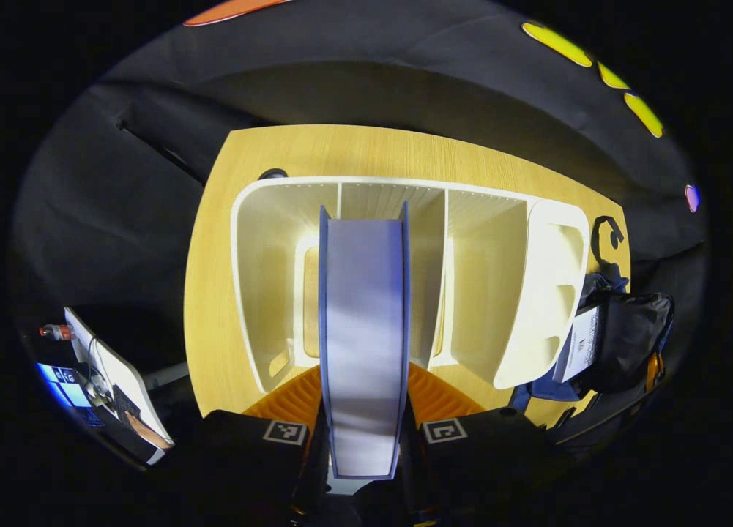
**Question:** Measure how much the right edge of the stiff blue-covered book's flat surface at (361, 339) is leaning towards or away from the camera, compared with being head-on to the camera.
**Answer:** 1 degree towards the camera

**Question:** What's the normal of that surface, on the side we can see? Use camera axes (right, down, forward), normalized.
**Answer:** x=0.00, y=-0.18, z=-0.98

